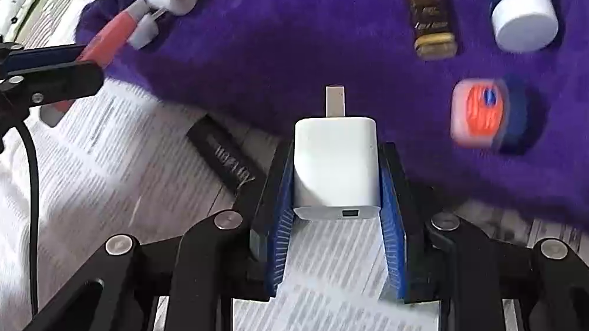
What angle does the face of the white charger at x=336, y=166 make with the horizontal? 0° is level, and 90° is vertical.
7 deg
